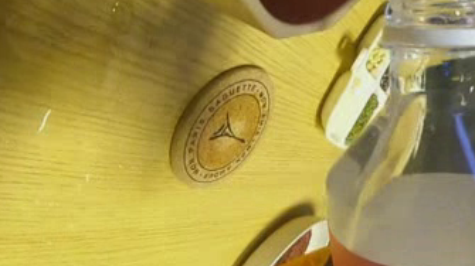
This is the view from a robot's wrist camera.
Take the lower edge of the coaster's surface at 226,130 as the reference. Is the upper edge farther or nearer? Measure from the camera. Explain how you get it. Normal (right, down, forward): x=0.72, y=0.35, z=-0.60
Result: Nearer.
